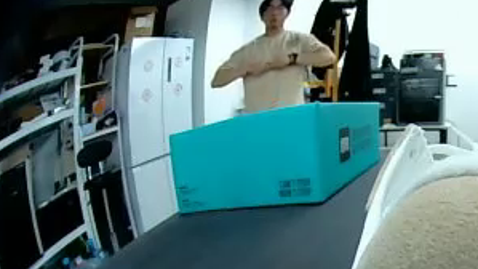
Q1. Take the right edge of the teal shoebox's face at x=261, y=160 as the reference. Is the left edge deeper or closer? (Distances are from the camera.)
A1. Deeper.

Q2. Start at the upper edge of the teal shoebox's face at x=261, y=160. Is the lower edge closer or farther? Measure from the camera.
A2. Farther.

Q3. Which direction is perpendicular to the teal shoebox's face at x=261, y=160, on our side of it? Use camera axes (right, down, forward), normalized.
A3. x=-0.59, y=0.11, z=-0.80

